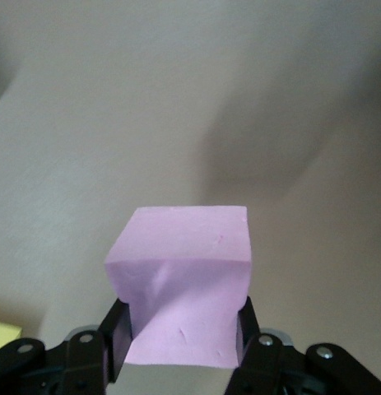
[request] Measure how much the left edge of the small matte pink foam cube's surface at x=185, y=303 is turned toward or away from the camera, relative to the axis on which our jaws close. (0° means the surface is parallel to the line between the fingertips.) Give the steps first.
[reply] Normal (right, down, forward): (-0.12, 0.41, -0.90)
Line between the fingertips: (1.00, -0.02, -0.05)
Result: away from the camera by 5°
